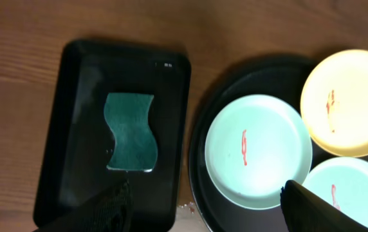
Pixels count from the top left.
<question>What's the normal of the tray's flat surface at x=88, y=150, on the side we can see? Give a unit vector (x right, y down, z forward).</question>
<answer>(0.03, -0.10, -0.99)</answer>
